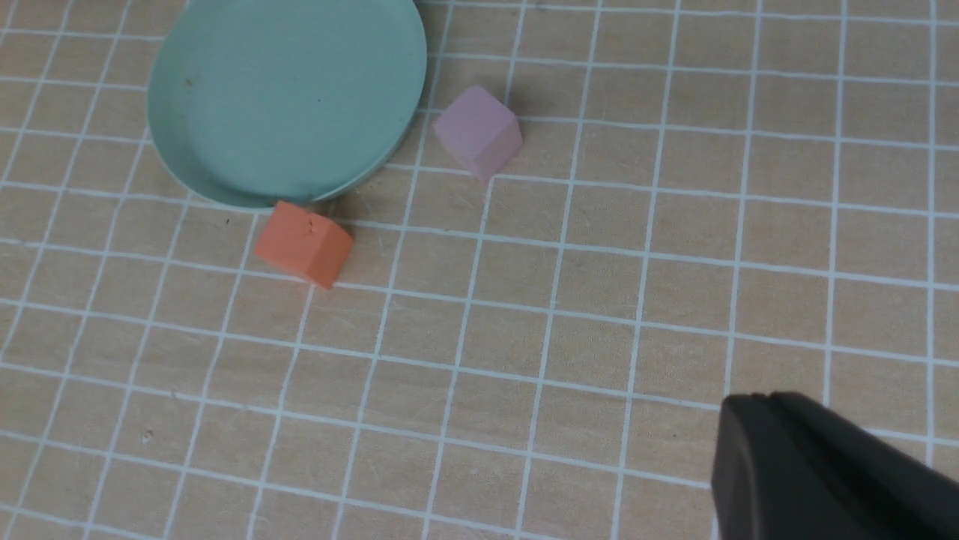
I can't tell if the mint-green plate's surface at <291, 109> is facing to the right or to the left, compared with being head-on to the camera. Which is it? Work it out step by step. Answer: Normal (right, down, forward): (-0.19, -0.30, -0.94)
Result: Left.
